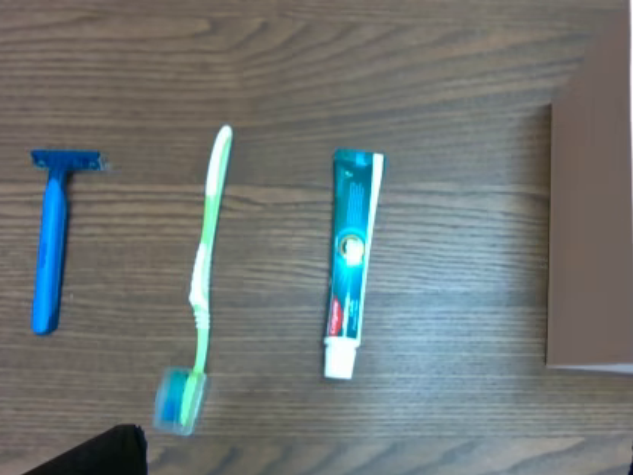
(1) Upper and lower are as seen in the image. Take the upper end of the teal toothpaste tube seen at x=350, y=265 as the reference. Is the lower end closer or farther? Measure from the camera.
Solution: closer
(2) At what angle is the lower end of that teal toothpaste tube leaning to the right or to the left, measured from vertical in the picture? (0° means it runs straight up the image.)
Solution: 5° to the left
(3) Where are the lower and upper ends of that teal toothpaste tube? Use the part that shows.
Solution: x=339, y=379 and x=361, y=151
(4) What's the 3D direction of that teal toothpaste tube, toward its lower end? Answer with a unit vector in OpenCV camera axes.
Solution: [-0.12, 0.93, -0.35]
